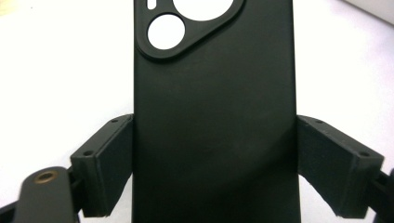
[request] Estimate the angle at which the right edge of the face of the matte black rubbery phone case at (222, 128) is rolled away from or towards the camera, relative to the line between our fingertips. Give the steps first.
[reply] Normal (right, down, forward): [-0.09, -0.01, -1.00]
Line between the fingertips: [1.00, 0.00, 0.00]
Result: Towards by 5 degrees.
